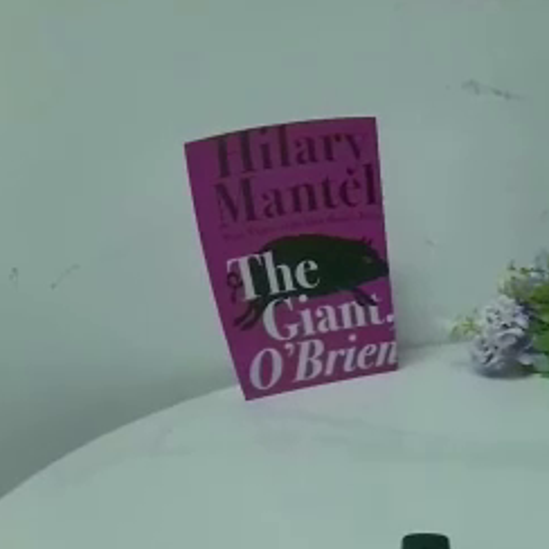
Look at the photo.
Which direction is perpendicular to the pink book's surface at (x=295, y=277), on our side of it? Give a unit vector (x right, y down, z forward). x=-0.07, y=0.02, z=-1.00
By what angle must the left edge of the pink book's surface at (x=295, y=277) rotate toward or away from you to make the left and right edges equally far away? Turn it toward me by 1°.
